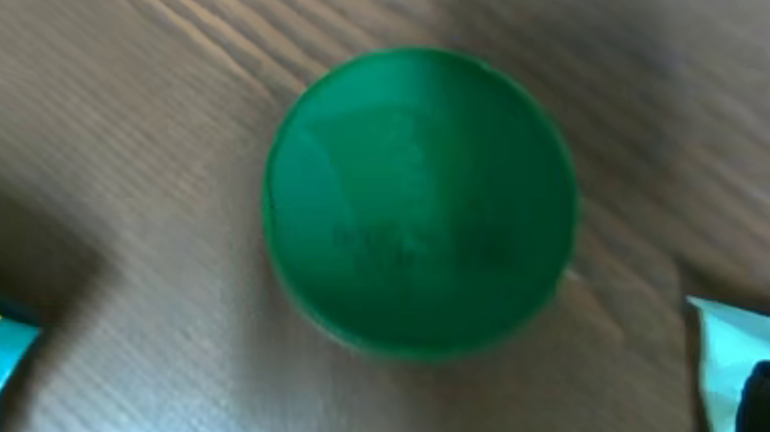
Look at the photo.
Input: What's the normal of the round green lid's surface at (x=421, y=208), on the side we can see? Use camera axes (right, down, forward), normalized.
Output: [0.10, -0.15, -0.98]
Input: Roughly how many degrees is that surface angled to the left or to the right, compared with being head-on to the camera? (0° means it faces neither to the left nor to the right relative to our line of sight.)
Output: 9° right
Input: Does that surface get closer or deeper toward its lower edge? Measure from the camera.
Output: Closer
